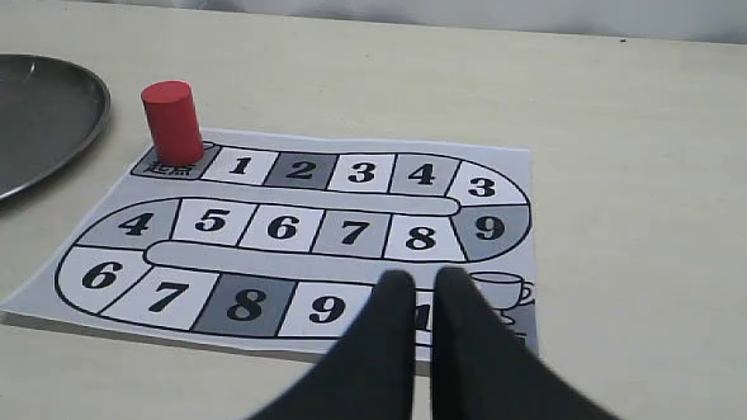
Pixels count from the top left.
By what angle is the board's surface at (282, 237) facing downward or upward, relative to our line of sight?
Up by 49 degrees.

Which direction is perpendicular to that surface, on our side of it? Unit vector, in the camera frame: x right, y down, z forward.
x=-0.01, y=-0.78, z=-0.63

